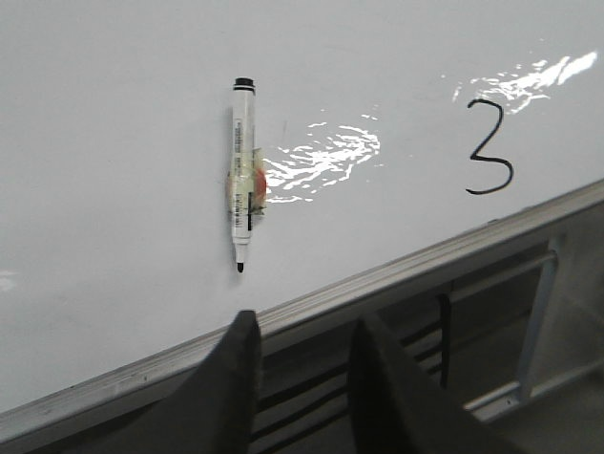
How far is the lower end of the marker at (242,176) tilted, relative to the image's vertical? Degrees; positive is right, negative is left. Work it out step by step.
Ends: lower (240,271); upper (244,77)
Result: -1
